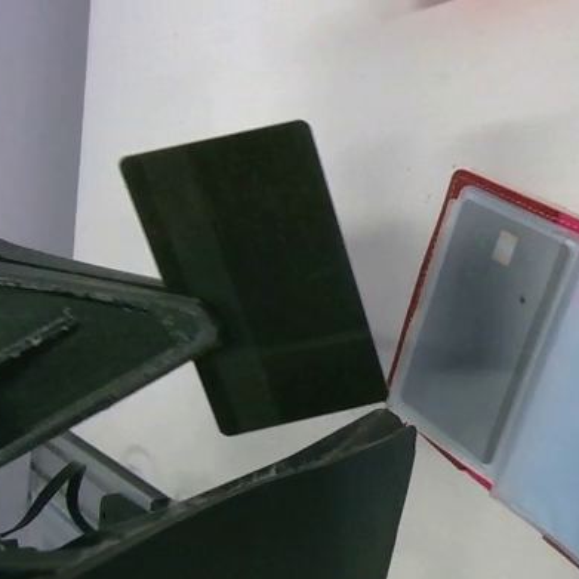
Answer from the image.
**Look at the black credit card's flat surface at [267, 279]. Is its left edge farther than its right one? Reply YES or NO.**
YES

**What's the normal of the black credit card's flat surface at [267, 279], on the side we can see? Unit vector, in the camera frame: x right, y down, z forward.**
x=-0.32, y=0.16, z=-0.93

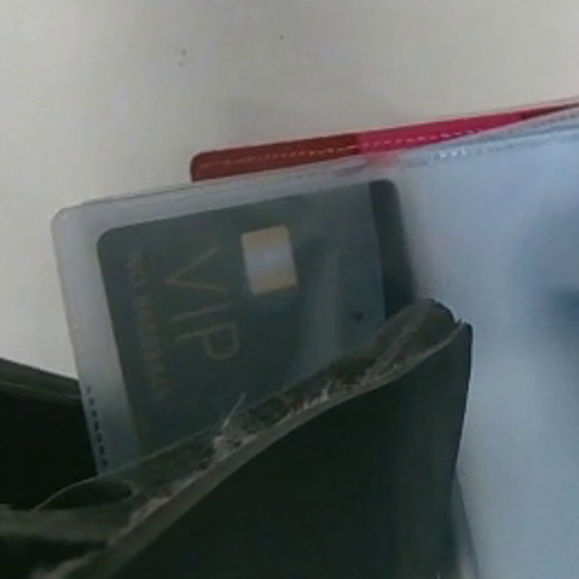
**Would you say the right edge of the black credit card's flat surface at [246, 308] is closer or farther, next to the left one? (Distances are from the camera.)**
Farther

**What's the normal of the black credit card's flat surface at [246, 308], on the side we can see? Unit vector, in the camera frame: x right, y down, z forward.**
x=0.64, y=0.04, z=-0.77

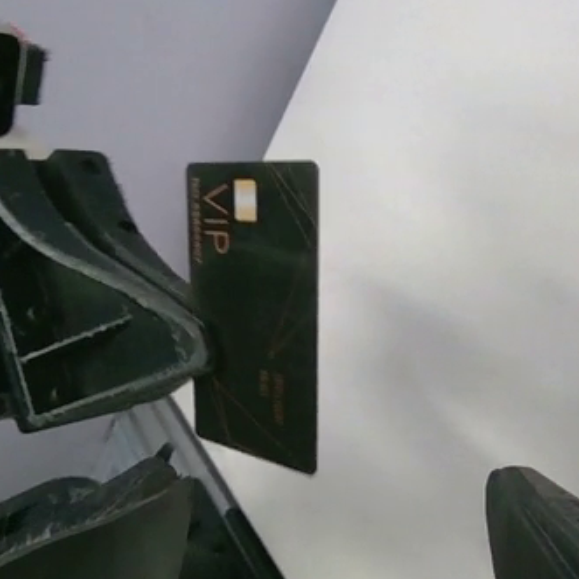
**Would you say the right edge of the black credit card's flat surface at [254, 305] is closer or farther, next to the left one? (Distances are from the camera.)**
Closer

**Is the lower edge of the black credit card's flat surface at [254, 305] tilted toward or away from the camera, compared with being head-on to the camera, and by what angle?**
7 degrees away

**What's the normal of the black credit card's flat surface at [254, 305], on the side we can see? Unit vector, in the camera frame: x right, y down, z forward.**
x=-0.67, y=0.07, z=-0.74

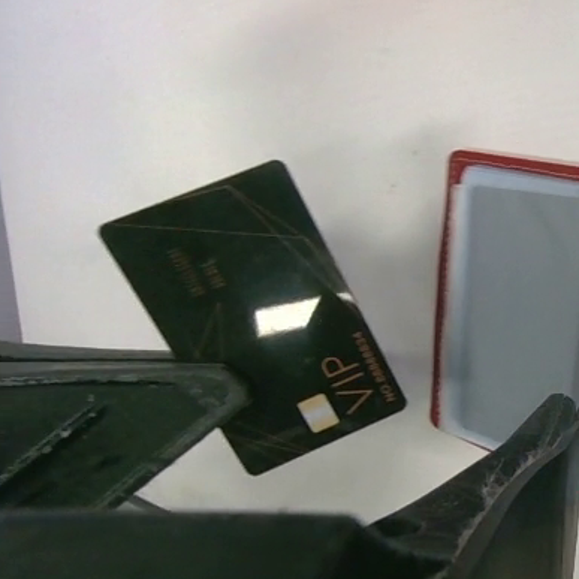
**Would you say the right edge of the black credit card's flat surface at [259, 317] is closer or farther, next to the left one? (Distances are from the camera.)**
Closer

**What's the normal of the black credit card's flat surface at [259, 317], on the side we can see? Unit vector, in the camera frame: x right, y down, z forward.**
x=-0.22, y=0.11, z=-0.97

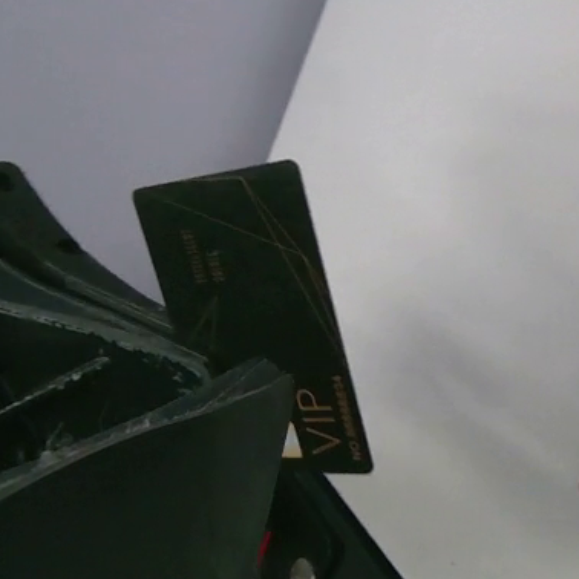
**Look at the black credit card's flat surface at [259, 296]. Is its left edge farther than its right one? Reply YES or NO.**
YES

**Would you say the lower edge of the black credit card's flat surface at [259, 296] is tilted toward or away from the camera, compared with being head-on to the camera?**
Away

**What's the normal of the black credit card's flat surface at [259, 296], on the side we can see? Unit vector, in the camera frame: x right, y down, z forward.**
x=-0.54, y=0.29, z=-0.79

